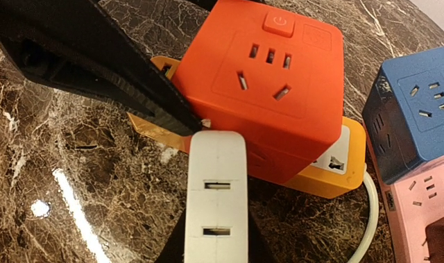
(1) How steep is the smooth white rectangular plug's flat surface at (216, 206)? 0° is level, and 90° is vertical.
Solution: 5 degrees
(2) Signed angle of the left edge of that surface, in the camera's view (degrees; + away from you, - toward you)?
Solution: 1
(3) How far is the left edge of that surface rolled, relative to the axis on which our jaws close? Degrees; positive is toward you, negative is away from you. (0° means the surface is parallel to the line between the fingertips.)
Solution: -1
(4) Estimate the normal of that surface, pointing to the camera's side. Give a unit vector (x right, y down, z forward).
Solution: [0.00, -0.40, -0.92]
